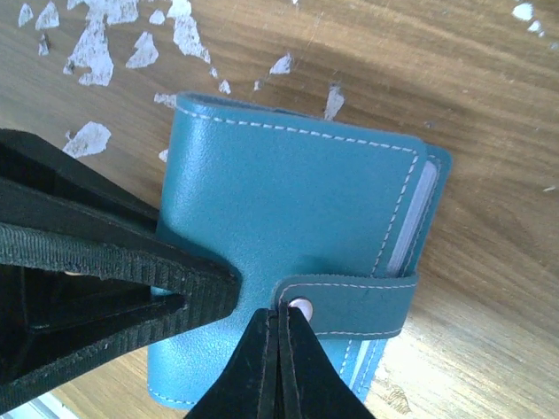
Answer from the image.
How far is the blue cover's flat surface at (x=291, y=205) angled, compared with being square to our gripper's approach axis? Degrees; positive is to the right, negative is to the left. 0
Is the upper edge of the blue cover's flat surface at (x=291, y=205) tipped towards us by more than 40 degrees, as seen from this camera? no
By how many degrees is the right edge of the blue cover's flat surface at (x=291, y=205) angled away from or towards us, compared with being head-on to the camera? away from us by 2 degrees
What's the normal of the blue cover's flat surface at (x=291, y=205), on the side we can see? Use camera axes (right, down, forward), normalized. (0.00, 0.36, -0.93)
